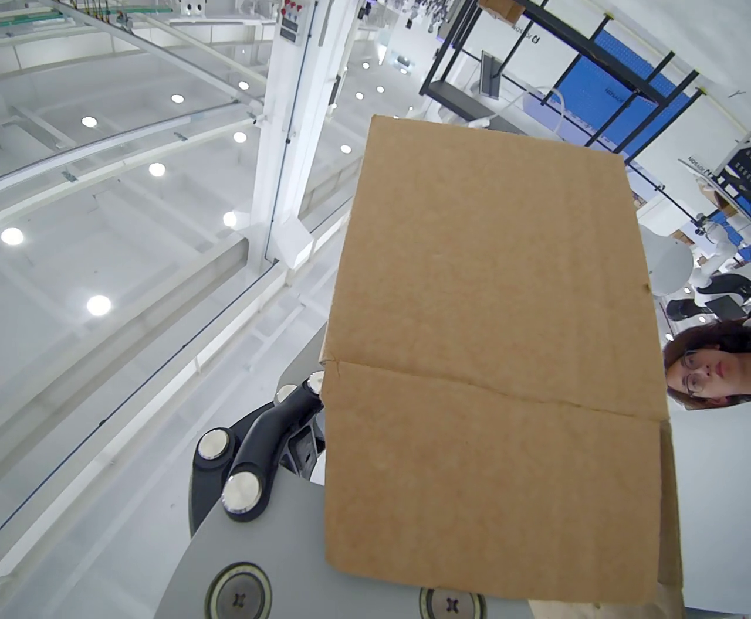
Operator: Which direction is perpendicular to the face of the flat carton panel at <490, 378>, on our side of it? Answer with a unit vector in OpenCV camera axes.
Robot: (0.04, -0.33, -0.94)
